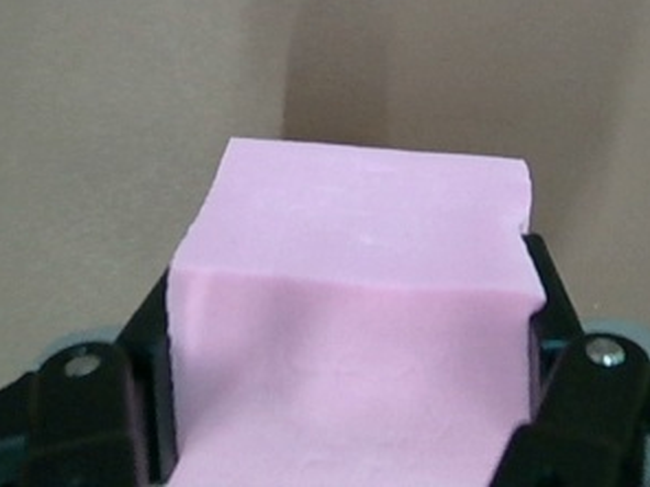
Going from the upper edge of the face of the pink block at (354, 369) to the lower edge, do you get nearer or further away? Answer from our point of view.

further away

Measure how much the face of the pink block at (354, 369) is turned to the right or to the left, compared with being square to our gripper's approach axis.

2° right

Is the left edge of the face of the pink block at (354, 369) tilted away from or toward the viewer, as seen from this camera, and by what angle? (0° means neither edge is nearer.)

2° away

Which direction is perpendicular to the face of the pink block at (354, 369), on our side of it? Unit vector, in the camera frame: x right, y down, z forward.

[-0.06, 0.33, -0.94]

